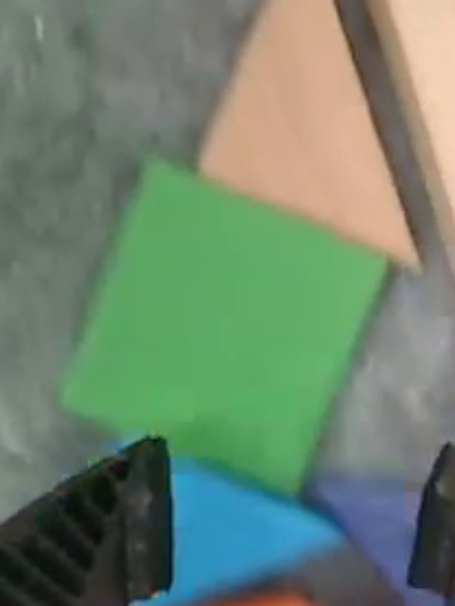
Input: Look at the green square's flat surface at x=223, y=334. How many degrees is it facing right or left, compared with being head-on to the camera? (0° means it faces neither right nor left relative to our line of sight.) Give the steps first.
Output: Normal (right, down, forward): x=0.17, y=0.17, z=-0.97
Result: Right by 10°
